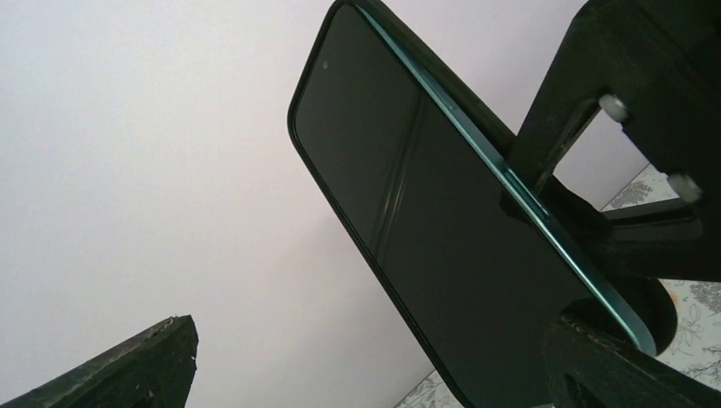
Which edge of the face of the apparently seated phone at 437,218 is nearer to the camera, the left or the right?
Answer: The right edge
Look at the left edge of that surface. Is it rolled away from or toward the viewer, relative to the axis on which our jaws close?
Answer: Away
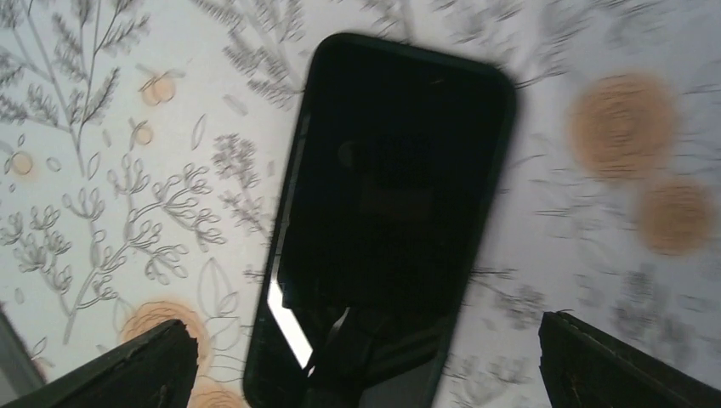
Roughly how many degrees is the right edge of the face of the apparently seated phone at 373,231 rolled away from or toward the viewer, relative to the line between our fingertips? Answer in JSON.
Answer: {"direction": "toward", "degrees": 2}
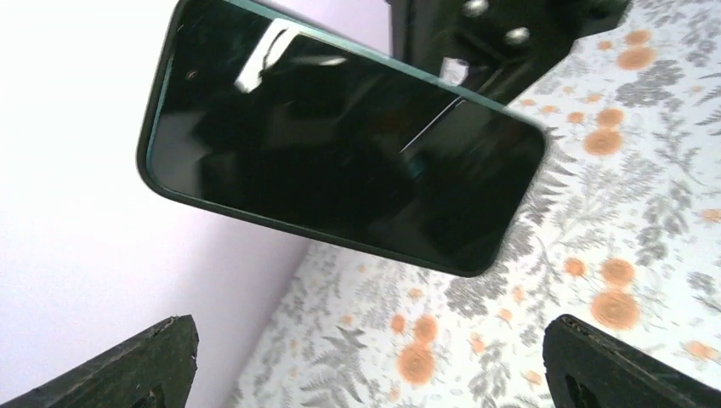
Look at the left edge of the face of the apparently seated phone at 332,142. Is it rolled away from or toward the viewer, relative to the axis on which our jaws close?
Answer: Toward
